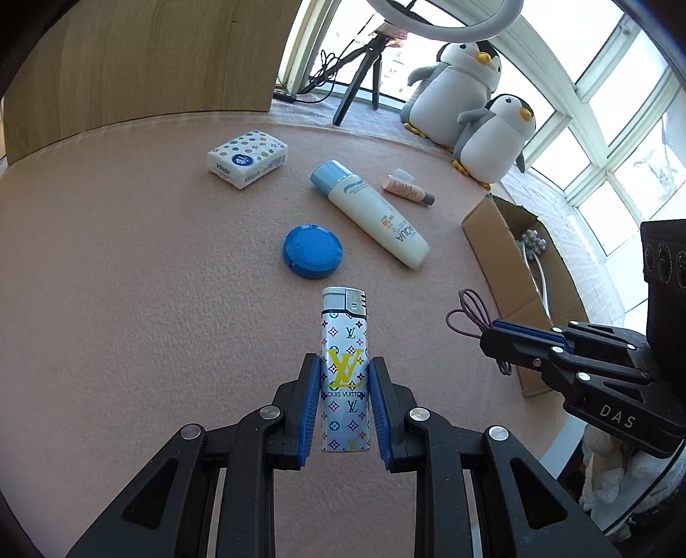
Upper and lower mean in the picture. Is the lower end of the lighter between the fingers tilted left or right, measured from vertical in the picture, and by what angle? right by 1°
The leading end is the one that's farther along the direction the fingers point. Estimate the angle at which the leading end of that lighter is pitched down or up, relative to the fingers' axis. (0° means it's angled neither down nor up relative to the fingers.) up by 49°
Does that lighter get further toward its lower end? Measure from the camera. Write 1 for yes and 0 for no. 0
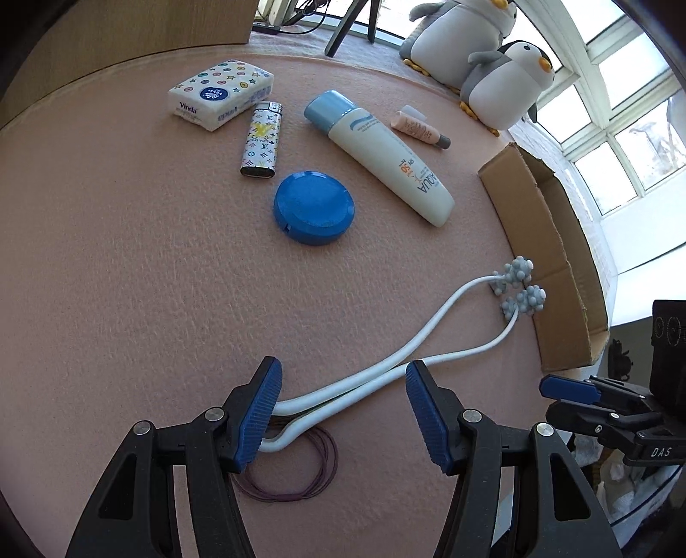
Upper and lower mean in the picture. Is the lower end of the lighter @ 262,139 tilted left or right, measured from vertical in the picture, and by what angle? left by 10°
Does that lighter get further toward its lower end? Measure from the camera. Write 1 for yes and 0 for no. 0
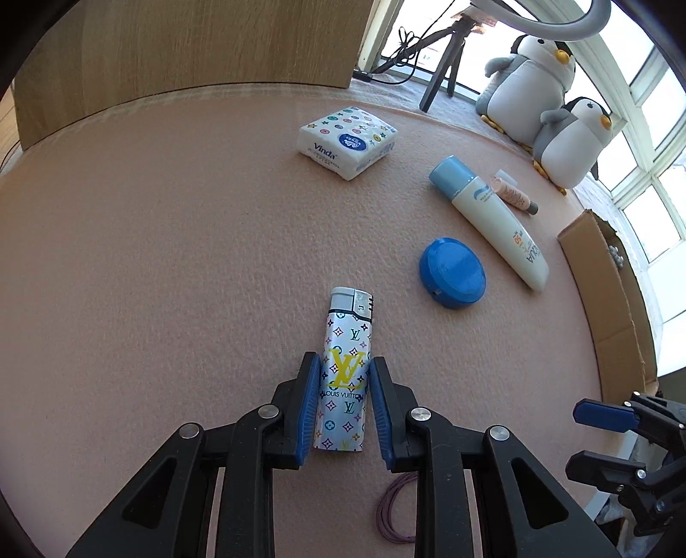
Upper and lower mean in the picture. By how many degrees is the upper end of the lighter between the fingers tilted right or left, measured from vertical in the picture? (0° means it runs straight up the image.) right by 5°
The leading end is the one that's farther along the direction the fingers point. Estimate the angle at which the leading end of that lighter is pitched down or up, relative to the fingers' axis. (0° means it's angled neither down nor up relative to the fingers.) up by 48°
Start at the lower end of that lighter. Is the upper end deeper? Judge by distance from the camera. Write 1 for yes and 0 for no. 1
